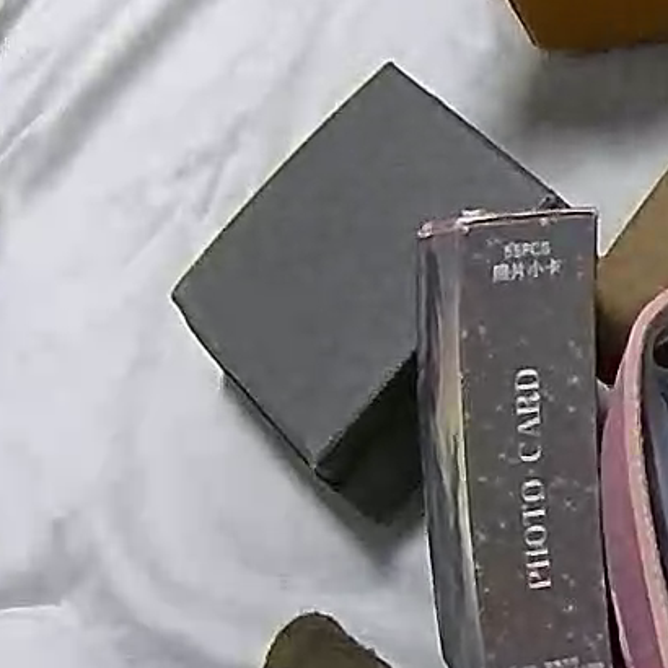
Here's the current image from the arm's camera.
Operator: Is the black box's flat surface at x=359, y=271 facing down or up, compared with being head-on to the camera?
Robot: Up.
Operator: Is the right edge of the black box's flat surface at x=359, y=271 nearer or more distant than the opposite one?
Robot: Nearer.
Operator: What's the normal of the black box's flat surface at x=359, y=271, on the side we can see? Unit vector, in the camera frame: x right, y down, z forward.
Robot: x=-0.46, y=-0.48, z=-0.74
